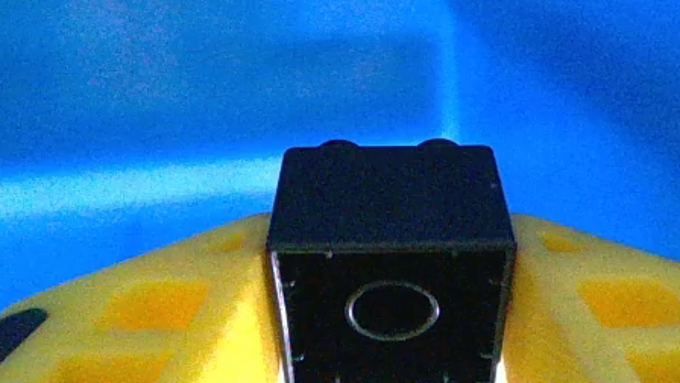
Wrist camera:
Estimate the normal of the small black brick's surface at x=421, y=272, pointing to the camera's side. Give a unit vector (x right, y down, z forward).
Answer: x=-0.03, y=0.68, z=-0.73
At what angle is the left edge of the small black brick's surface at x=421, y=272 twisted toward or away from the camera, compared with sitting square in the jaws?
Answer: 1° toward
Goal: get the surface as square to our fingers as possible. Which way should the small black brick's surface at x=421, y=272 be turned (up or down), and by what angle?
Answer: turn it 1° up
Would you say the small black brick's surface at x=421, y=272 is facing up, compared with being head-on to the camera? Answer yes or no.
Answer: no
